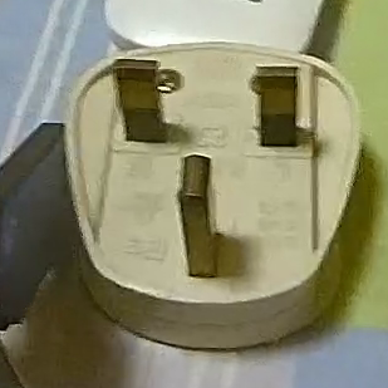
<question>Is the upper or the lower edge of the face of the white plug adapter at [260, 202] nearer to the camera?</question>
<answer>Lower</answer>
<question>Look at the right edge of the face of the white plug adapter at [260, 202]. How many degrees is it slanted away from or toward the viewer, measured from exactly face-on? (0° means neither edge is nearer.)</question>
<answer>0 deg</answer>
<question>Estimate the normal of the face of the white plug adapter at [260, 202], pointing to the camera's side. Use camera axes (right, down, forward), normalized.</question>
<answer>(-0.05, -0.45, -0.89)</answer>
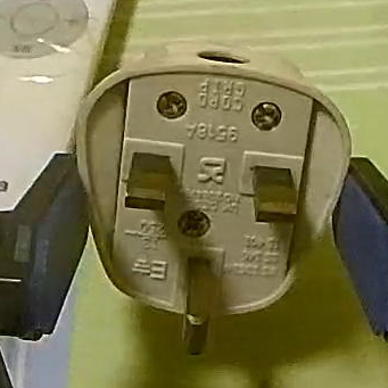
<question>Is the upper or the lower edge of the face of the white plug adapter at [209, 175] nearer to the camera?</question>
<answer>Upper</answer>
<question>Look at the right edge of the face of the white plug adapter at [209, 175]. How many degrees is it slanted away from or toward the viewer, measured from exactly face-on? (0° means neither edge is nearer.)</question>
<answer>Toward by 1 deg</answer>
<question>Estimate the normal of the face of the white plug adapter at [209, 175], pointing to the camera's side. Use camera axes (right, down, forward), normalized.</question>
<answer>(-0.03, 0.22, -0.98)</answer>
